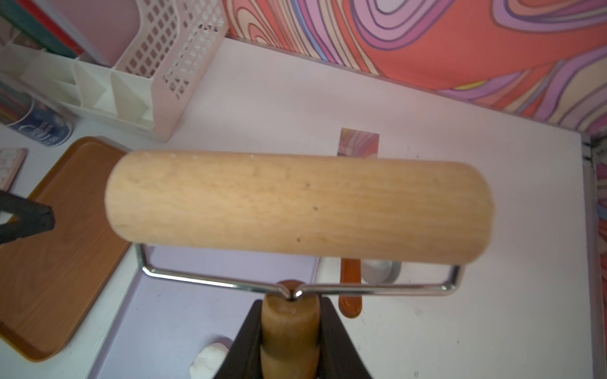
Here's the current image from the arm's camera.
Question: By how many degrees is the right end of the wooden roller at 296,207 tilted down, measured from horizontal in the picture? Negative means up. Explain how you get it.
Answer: Ends: right 493,218; left 105,196
Result: 3

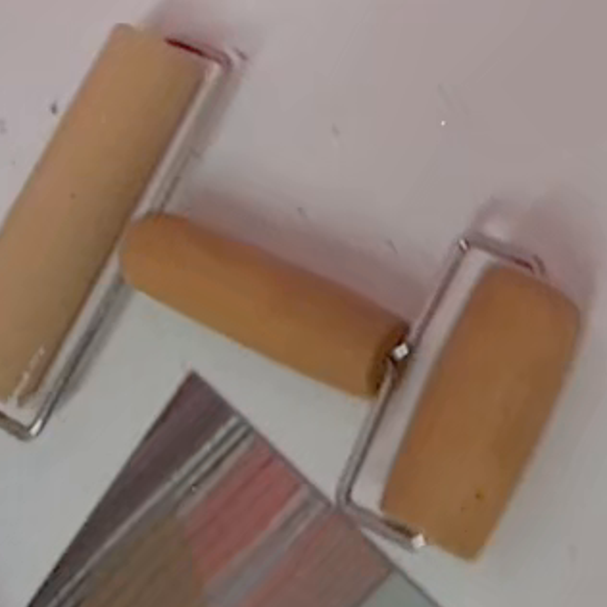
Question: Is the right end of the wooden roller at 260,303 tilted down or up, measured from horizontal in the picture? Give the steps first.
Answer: Ends: right 392,368; left 124,236
Result: Down.

